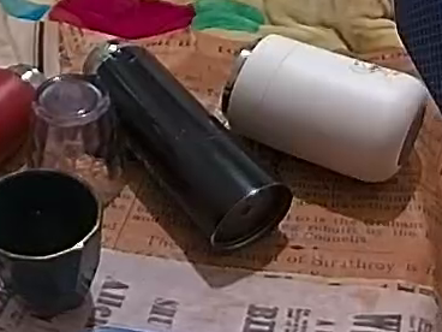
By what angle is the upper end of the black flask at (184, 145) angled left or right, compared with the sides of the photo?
38° left.

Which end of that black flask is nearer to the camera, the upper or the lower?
The lower end.

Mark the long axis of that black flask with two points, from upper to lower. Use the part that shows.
(108, 46) and (261, 241)

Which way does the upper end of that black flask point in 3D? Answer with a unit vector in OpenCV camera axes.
(-0.52, -0.66, 0.55)

